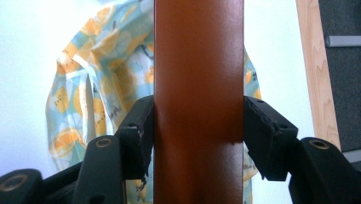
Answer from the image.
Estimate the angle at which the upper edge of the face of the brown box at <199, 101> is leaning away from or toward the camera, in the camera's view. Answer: 1° away.
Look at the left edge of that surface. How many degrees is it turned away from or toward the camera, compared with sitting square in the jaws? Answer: 1° toward.
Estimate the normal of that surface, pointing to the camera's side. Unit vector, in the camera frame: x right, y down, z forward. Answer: (0.03, -0.02, -1.00)
